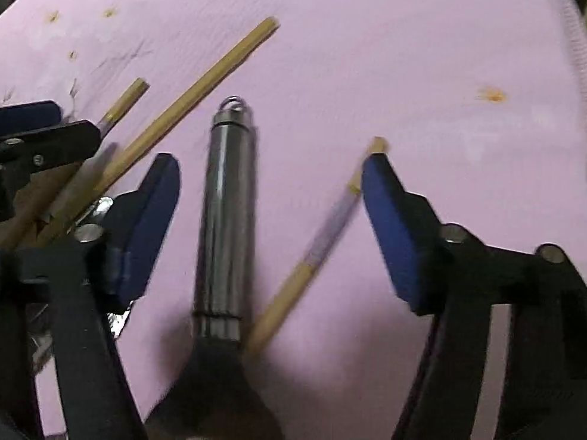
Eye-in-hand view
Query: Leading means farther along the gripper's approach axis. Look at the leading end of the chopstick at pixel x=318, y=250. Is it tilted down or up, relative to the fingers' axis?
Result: Up.
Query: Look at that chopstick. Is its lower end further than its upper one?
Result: No.
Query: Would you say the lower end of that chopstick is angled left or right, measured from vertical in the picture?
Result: Left.
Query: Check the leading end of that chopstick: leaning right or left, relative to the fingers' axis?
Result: Right.
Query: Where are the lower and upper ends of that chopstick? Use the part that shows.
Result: x=246, y=356 and x=381, y=136
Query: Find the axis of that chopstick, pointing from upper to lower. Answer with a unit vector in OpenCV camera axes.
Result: (-0.51, 0.82, -0.26)
